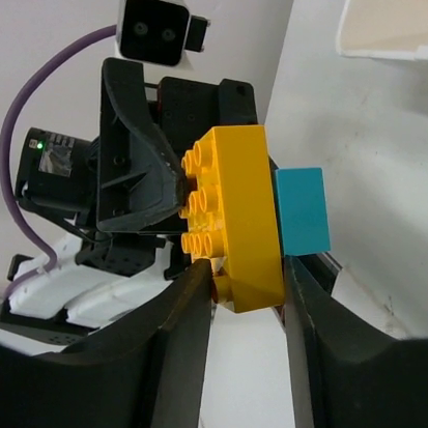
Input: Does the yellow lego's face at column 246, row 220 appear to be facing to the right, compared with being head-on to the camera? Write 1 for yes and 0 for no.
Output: 1
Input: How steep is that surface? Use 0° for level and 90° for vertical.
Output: 84°.
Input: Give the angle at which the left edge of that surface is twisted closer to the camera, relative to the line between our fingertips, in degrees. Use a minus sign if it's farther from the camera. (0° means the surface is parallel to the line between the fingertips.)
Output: 16
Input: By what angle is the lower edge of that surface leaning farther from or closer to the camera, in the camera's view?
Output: Closer by 2°.
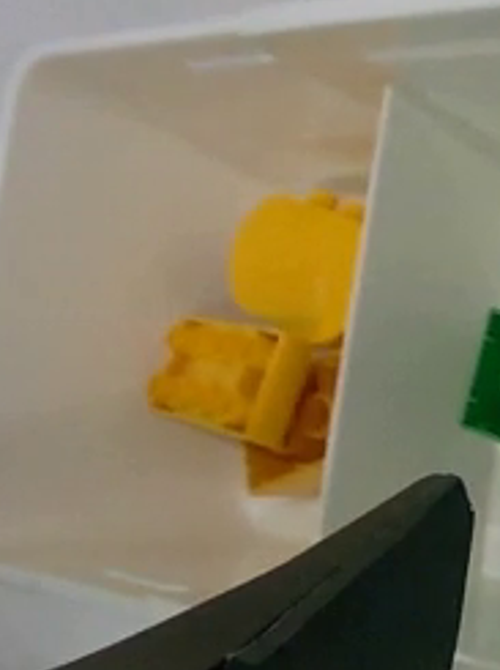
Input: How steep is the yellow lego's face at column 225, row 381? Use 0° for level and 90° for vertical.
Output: 9°.
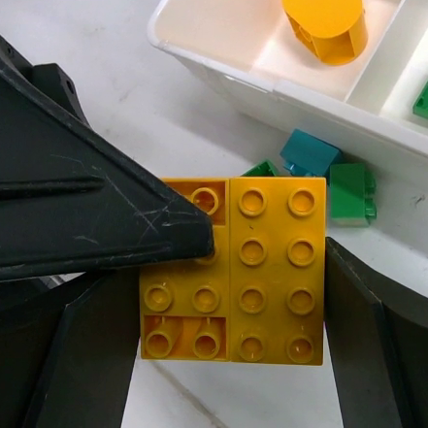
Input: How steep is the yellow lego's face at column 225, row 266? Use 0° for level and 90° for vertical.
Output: 25°.
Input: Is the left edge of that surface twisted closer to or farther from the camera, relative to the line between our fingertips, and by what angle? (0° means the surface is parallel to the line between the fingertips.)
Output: Farther by 2°.
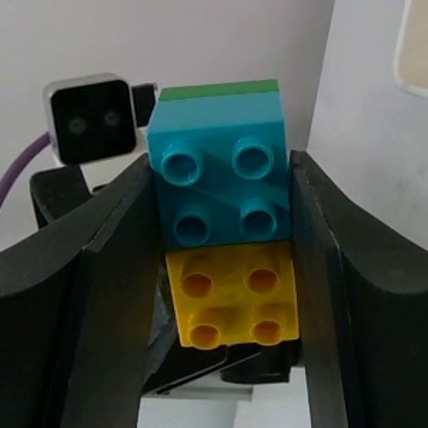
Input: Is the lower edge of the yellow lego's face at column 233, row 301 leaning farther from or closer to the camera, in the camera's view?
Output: Farther.
